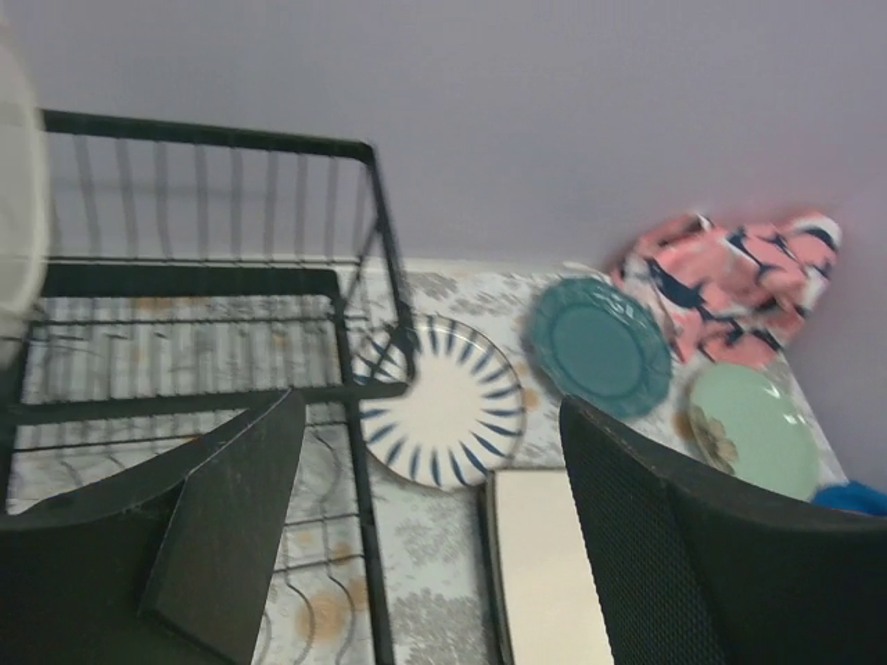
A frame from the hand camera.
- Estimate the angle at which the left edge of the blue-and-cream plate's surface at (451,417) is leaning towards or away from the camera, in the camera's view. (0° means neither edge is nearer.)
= 21° towards
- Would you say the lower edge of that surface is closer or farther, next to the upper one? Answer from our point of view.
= closer
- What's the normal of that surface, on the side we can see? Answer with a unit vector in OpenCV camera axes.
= (0.33, -0.47, -0.82)
